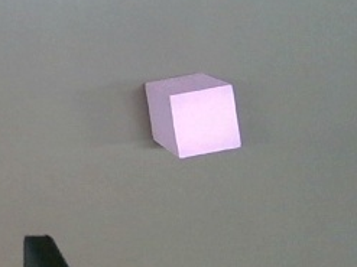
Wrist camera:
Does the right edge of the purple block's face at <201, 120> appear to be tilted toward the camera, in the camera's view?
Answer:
no
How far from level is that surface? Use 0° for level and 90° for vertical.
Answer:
2 degrees
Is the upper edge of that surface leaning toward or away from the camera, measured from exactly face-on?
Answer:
toward the camera
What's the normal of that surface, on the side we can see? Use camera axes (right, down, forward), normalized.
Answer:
x=0.40, y=0.24, z=-0.89
